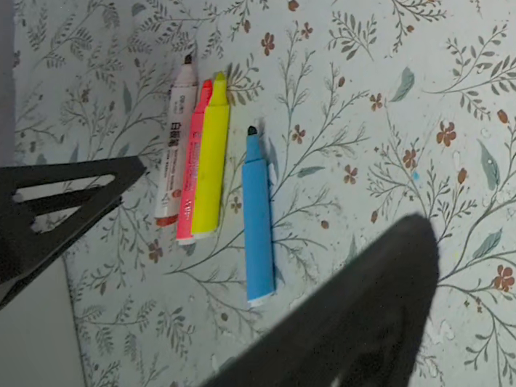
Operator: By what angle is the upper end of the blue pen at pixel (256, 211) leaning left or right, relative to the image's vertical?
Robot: 3° left
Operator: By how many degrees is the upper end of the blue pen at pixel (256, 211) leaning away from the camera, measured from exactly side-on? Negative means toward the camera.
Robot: -2
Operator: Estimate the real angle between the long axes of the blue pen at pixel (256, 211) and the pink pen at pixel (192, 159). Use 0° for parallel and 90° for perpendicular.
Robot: 8°
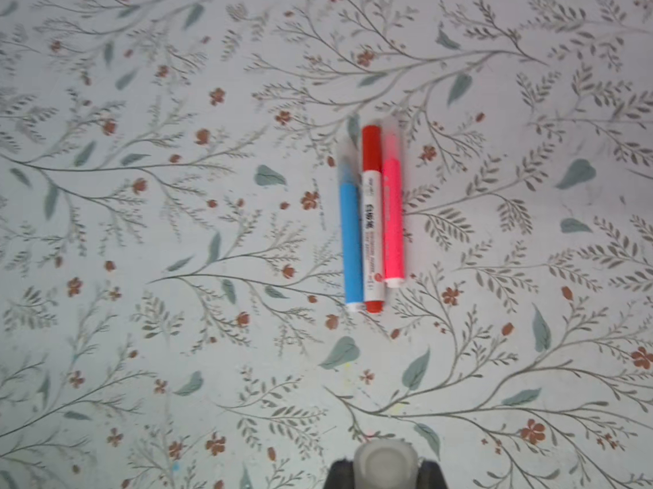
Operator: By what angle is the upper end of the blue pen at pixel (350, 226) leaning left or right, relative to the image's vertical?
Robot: 3° left
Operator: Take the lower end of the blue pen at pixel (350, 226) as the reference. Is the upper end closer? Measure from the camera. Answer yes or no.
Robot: No
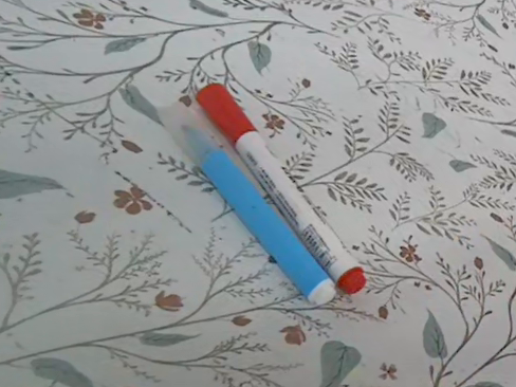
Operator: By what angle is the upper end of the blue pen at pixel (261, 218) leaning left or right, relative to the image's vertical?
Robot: 40° left
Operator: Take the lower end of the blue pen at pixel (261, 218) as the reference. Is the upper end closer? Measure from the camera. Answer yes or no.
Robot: No
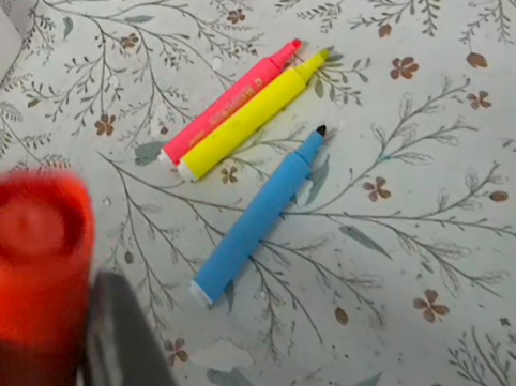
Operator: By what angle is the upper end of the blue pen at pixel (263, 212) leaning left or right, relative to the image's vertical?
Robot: 37° right
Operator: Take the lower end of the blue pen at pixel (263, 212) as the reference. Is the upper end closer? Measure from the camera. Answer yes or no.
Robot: No
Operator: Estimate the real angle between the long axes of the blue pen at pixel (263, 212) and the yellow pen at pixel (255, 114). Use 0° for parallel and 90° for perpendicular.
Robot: 13°
